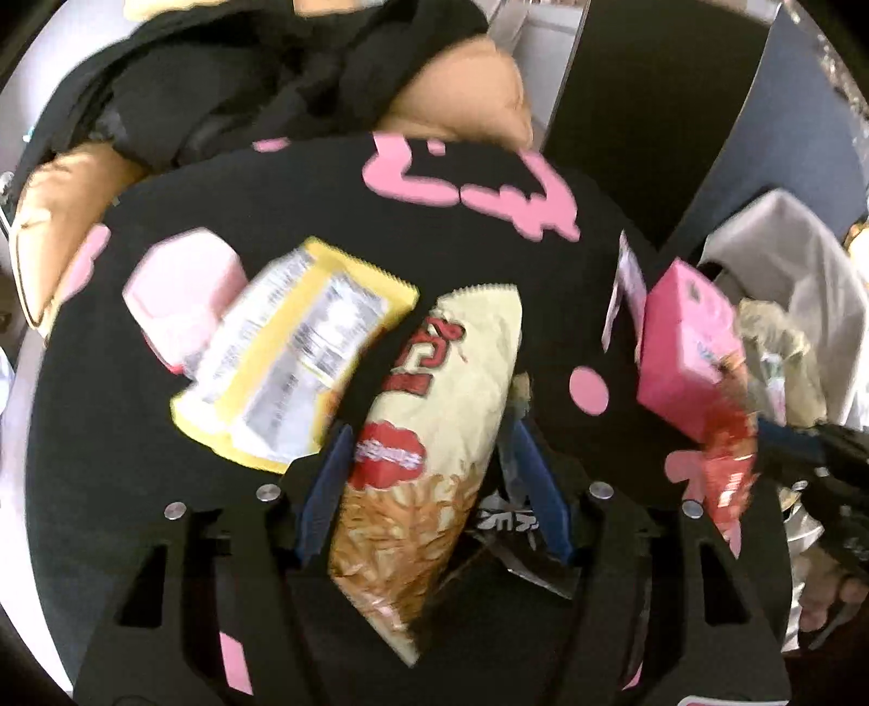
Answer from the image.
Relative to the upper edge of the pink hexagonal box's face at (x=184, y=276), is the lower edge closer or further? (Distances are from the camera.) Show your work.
Normal (right, down, forward): [0.22, -0.48, -0.85]
Result: closer
